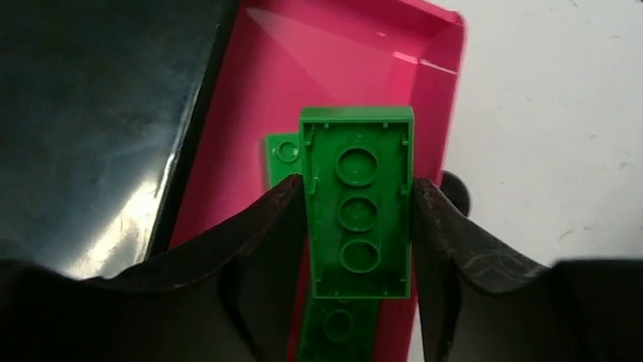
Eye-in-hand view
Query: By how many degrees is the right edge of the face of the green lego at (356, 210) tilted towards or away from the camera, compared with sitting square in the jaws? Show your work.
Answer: Normal (right, down, forward): x=-0.09, y=0.29, z=-0.95
Line between the fingertips: x=0.99, y=0.01, z=-0.12
Result: away by 1°
